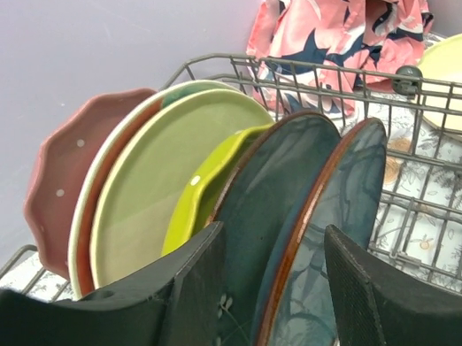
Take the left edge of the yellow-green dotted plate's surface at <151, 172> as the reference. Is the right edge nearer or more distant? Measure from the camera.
more distant
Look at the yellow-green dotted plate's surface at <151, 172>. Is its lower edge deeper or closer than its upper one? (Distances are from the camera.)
deeper
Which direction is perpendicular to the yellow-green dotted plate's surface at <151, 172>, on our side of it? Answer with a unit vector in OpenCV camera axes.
[0.74, 0.15, -0.65]
